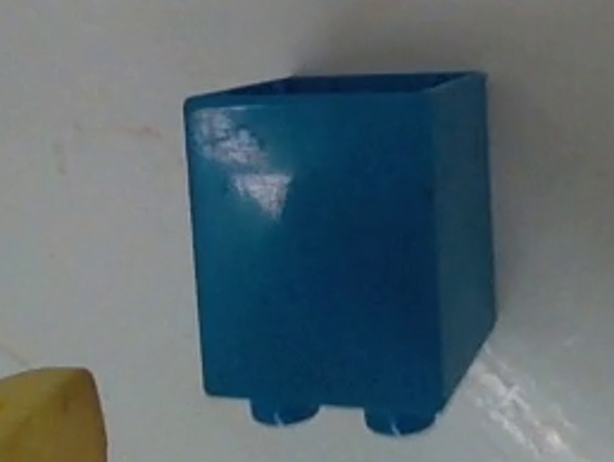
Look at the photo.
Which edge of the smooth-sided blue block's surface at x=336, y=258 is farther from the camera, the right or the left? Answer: The left edge
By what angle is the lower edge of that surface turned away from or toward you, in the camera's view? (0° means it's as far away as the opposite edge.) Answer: Away from me by 16 degrees
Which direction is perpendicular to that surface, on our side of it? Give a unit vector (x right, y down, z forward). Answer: x=-0.38, y=0.23, z=-0.89
